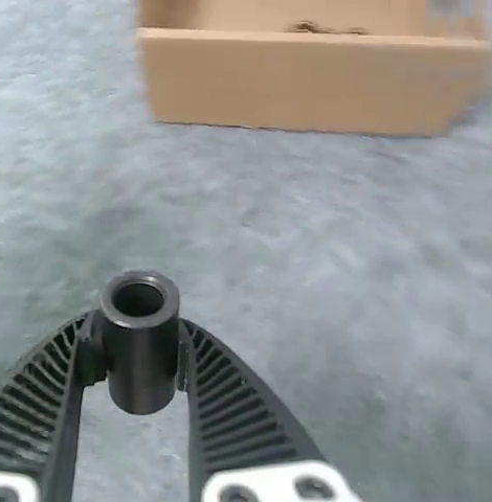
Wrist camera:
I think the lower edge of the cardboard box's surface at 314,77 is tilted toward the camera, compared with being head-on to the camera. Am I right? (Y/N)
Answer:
N
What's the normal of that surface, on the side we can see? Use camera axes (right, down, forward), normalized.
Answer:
(-0.07, 0.87, -0.50)
